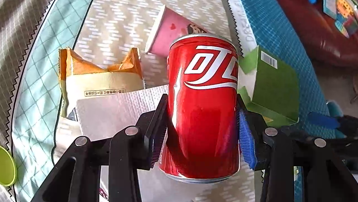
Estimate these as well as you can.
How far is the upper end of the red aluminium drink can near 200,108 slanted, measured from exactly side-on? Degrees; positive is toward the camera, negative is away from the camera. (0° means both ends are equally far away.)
-7
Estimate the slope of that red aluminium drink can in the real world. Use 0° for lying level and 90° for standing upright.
11°
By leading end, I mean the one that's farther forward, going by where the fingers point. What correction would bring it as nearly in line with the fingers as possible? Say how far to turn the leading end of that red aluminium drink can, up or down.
Turn it 52° down
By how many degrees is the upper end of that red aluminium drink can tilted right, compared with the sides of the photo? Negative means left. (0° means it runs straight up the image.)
2
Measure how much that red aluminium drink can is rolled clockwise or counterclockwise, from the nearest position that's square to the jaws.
3° clockwise
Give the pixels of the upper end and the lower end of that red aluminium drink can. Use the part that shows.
203,33 and 197,183
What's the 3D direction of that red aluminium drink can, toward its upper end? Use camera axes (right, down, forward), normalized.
x=0.07, y=-0.99, z=0.13
